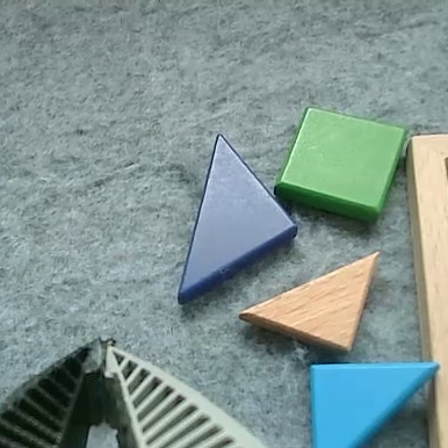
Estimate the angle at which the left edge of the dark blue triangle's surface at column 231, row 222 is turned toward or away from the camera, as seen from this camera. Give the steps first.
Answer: Normal (right, down, forward): [-0.03, -0.45, -0.89]
Result: Away by 1°.
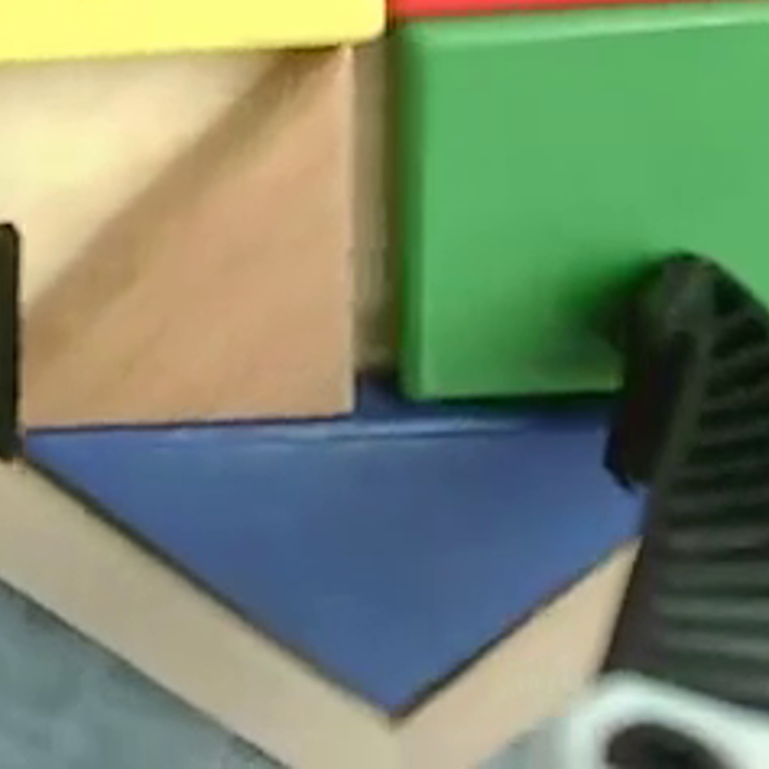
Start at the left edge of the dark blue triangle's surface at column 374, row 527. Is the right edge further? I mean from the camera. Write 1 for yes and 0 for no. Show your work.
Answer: Normal (right, down, forward): [0.14, 0.62, -0.77]
Result: 1
